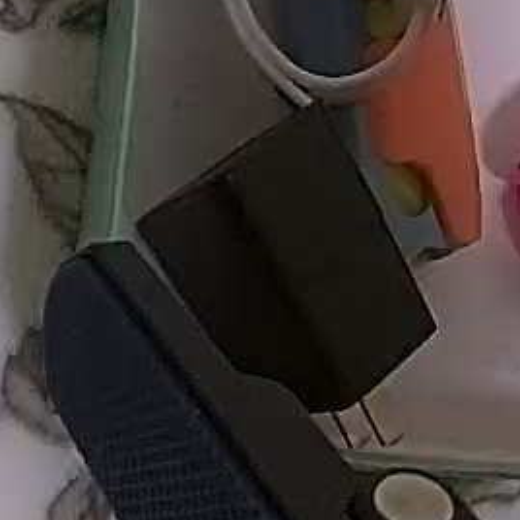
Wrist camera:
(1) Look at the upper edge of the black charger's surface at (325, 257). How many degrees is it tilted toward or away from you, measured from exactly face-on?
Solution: Away by 4 deg.
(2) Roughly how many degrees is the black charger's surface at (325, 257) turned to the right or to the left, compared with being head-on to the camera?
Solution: Right by 29 deg.
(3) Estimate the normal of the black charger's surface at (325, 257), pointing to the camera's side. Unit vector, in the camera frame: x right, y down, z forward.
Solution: (0.44, -0.05, -0.90)
